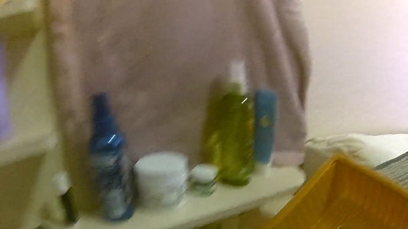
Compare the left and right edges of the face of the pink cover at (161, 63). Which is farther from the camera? the right edge
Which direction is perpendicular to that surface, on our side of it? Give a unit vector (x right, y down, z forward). (0.52, 0.15, -0.84)
